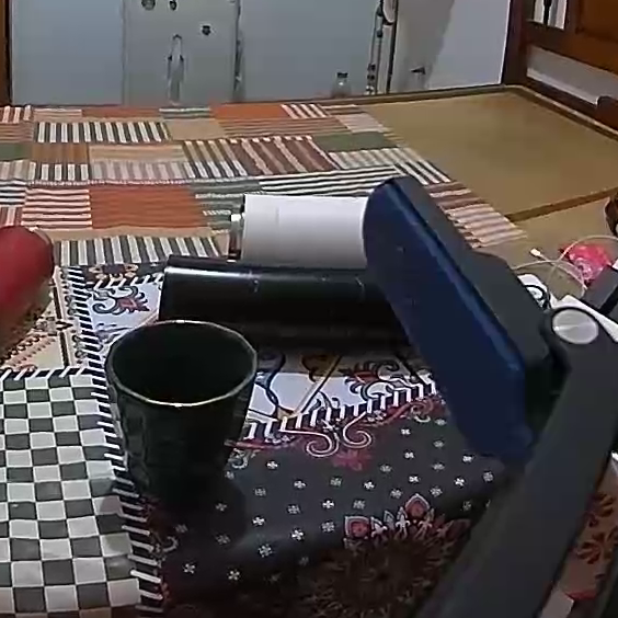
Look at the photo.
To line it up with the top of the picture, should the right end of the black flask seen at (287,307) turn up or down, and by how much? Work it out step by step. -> Ends: right (413,323); left (161,283)
Result: turn it 9 degrees up
